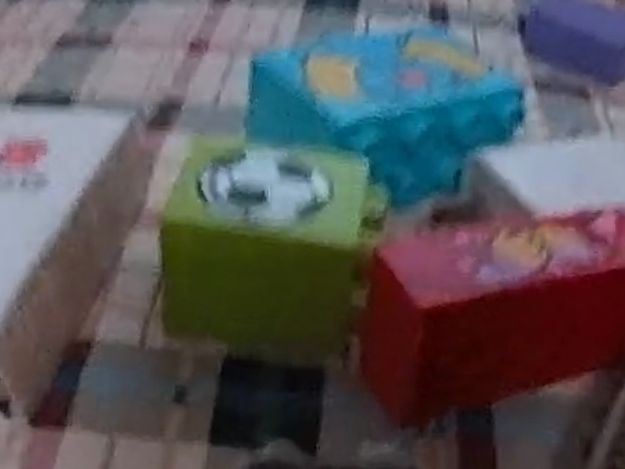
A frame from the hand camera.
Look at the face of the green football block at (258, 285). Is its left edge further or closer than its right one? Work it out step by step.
Normal (right, down, forward): (-0.13, 0.55, -0.83)
Result: Further
